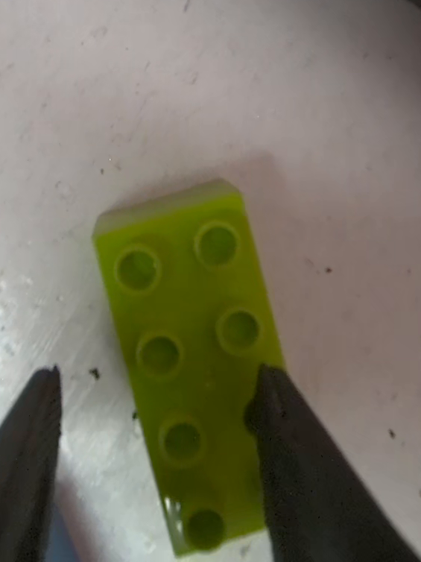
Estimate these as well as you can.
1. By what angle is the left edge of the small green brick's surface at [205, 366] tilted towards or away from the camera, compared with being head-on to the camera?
towards by 10°
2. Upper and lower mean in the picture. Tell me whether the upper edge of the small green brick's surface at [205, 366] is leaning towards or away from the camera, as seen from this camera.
towards
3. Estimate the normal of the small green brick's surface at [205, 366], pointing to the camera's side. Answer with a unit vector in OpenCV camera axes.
[0.17, 0.27, -0.95]
